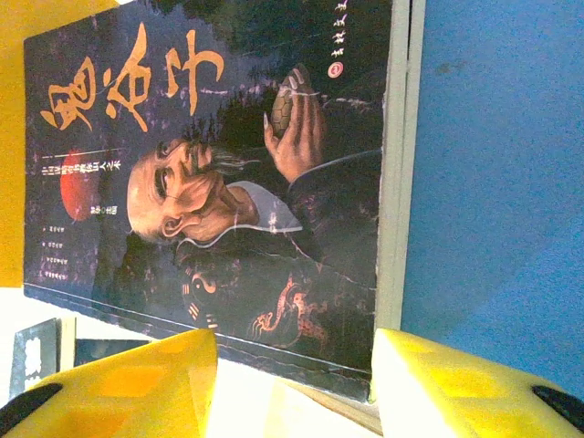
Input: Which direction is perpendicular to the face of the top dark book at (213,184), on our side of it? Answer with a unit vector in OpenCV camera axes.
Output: (-0.52, -0.08, -0.85)
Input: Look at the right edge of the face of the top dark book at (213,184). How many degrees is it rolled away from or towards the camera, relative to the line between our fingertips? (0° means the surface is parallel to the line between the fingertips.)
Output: Towards by 31 degrees.
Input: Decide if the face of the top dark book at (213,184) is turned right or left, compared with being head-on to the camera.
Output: Left.
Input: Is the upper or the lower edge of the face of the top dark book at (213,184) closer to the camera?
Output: Lower.
